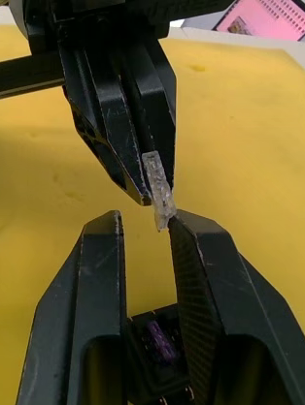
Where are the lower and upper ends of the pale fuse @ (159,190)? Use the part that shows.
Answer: (168,229) and (150,151)
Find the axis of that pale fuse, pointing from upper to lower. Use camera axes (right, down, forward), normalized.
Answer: (0.19, 0.86, -0.48)
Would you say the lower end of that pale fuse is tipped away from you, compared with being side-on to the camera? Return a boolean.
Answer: false
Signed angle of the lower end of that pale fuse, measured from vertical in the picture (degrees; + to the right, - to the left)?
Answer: 13
